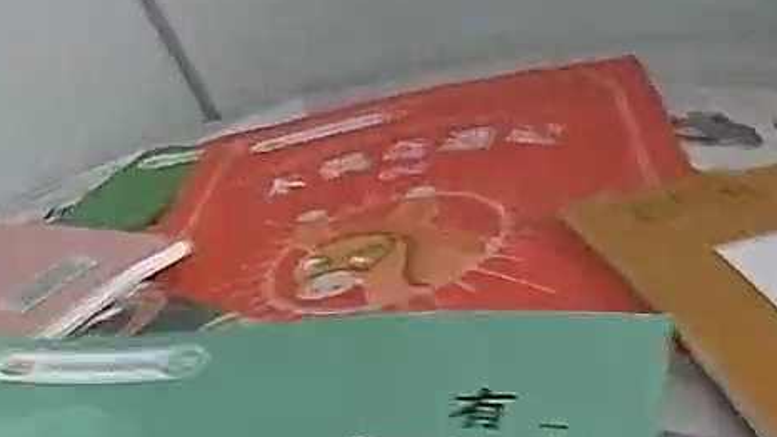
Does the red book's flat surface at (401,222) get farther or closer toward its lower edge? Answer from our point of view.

Closer.

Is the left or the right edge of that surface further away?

The left edge.

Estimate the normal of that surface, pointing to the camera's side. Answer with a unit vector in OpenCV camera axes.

x=-0.31, y=-0.87, z=-0.38

